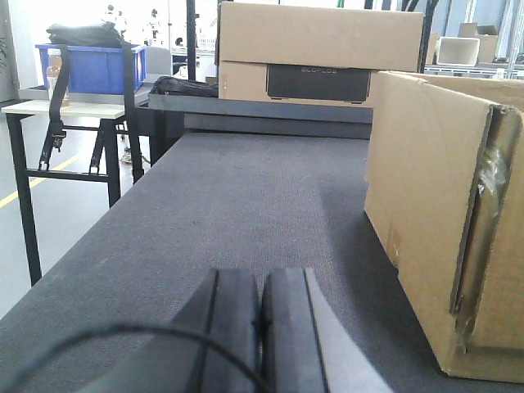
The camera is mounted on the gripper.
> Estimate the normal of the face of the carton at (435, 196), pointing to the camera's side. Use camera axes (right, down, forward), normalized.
[-1.00, -0.01, 0.05]
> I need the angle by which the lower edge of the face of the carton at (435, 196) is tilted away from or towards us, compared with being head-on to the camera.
0 degrees
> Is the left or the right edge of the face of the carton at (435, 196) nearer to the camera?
the right edge
